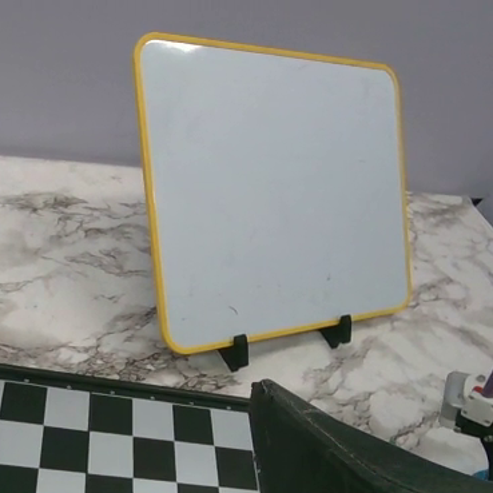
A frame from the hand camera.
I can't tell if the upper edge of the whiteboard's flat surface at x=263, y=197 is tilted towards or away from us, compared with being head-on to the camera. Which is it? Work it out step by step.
Normal (right, down, forward): (0.65, -0.07, -0.76)
Result: away from us
